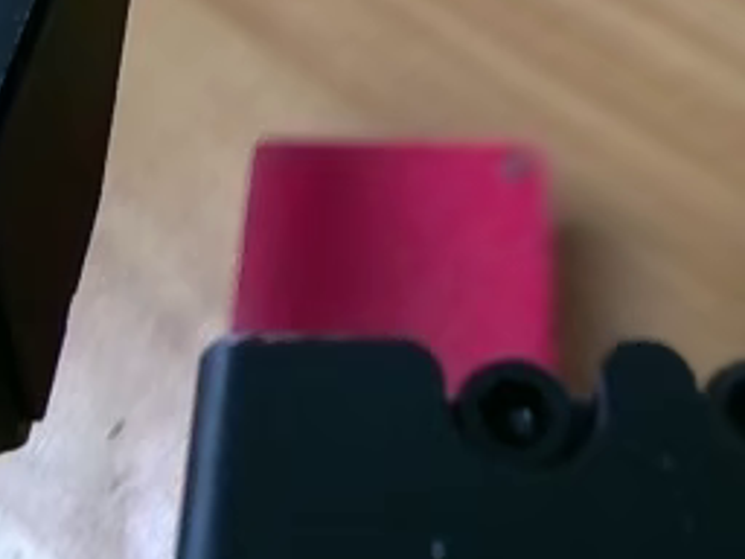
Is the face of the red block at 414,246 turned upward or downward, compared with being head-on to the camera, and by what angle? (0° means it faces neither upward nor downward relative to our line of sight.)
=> 13 degrees up.
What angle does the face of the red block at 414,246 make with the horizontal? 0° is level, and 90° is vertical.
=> 1 degree.
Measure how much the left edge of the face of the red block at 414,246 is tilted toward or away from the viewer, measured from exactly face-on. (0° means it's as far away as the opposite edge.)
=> 5 degrees away.
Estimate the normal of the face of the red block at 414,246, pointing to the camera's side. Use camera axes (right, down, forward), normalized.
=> [-0.12, -0.20, -0.97]
